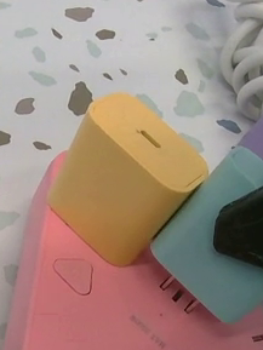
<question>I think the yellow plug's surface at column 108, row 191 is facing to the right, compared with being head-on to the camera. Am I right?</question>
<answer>No.</answer>
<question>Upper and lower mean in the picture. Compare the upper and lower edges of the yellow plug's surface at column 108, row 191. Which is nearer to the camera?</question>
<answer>Upper.</answer>
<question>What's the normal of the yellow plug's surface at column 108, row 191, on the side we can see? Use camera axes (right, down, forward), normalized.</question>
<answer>x=-0.46, y=0.30, z=-0.84</answer>
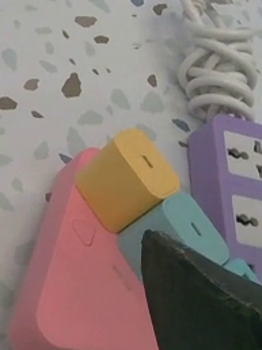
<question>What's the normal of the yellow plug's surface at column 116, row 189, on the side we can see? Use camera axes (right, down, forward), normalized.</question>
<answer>x=-0.53, y=0.26, z=-0.81</answer>
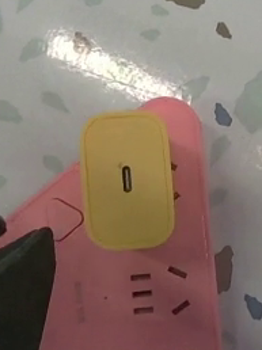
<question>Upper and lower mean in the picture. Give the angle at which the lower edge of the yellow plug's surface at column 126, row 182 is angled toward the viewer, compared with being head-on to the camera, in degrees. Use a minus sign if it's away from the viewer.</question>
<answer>1</answer>
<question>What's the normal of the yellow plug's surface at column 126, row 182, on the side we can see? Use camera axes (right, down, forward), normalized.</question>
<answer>x=-0.11, y=-0.02, z=-0.99</answer>
